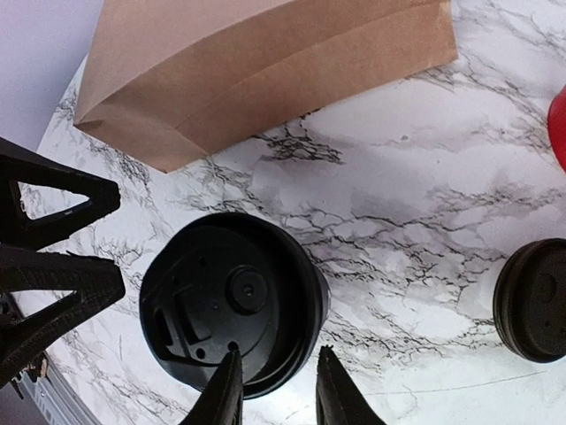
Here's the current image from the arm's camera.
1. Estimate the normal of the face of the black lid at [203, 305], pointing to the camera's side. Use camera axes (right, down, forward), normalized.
[-0.36, -0.20, -0.91]
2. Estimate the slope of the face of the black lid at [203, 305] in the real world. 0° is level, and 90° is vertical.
2°
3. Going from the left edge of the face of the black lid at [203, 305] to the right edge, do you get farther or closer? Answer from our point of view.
closer
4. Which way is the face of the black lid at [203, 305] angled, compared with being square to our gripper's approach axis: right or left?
left
